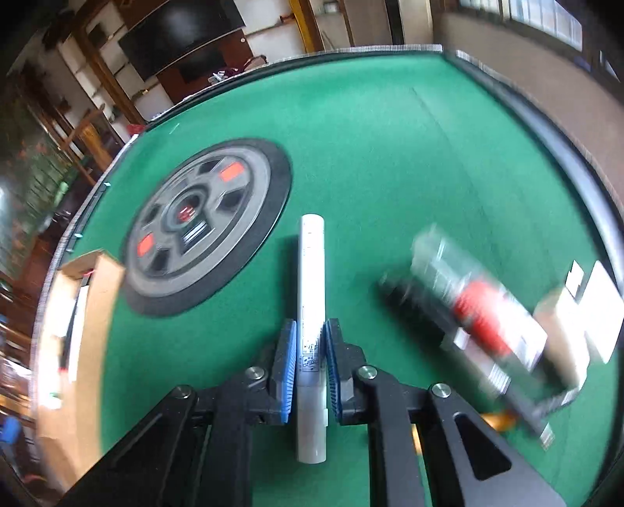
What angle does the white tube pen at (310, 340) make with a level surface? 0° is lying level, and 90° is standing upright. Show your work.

Ends: lower (310, 463); upper (311, 213)
Axis, upper to lower (right, down, forward): [0.00, 0.89, -0.46]
Up: [-0.25, -0.50, -0.83]
Result: 3°

